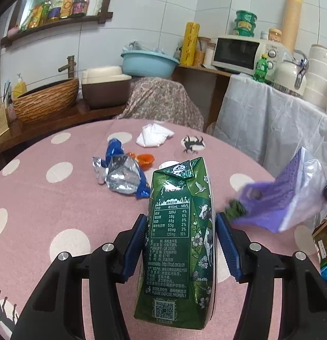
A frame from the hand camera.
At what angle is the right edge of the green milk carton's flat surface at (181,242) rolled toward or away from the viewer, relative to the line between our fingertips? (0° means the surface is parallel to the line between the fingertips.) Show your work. Normal (right, down, forward): (-0.26, -0.59, -0.76)
Line between the fingertips: (0.99, 0.00, -0.10)
Result: 11° toward the viewer
